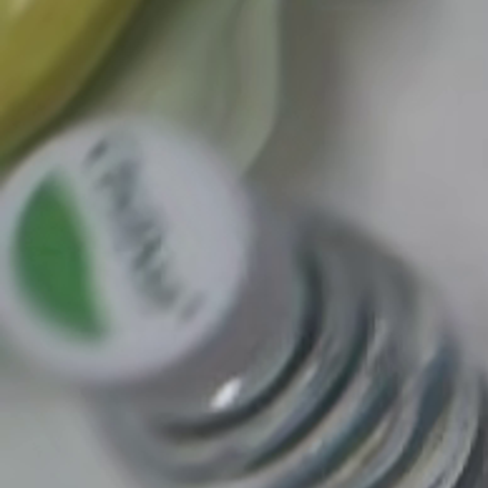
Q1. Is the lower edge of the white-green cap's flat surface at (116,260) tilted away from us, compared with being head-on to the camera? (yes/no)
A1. No.

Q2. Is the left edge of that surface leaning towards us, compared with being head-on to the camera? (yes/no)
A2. No.

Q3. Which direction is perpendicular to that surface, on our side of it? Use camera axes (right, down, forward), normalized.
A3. [-0.27, -0.29, -0.92]

